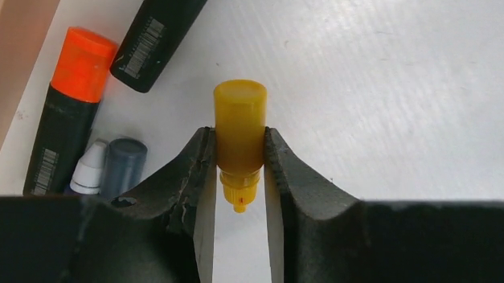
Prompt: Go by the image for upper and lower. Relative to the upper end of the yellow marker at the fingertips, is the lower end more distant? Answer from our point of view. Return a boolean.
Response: true

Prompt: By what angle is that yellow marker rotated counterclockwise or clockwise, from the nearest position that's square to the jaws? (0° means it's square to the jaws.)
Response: CCW by 2 degrees

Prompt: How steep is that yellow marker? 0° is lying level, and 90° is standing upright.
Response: 18 degrees

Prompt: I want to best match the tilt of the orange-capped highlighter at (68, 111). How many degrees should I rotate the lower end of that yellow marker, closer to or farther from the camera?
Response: turn it closer to the camera by 18 degrees

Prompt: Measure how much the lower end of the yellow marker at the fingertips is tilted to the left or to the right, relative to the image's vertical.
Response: right by 2 degrees

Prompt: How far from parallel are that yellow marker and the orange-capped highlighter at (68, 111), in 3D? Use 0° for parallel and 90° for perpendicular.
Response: 29 degrees

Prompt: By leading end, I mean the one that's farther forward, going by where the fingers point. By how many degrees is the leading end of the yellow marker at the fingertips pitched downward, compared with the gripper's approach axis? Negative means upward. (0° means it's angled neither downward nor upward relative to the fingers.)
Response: -71

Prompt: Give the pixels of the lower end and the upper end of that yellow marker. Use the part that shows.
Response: (244, 212) and (238, 79)

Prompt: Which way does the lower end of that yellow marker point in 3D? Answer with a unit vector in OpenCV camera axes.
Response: (0.02, 0.78, 0.63)

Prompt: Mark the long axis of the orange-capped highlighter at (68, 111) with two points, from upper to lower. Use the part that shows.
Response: (92, 32) and (43, 196)

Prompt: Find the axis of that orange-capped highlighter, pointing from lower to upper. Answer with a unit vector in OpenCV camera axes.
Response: (0.39, -0.85, -0.35)

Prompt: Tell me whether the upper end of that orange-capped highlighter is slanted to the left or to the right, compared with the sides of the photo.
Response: right

